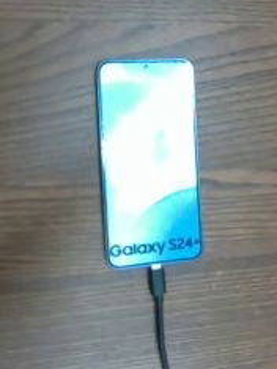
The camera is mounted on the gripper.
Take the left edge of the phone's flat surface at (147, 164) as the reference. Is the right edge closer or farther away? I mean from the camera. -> farther away
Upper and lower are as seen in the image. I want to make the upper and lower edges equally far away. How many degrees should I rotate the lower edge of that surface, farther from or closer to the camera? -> turn it 2° closer to the camera
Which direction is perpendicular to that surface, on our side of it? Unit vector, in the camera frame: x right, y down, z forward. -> [0.15, 0.07, -0.99]
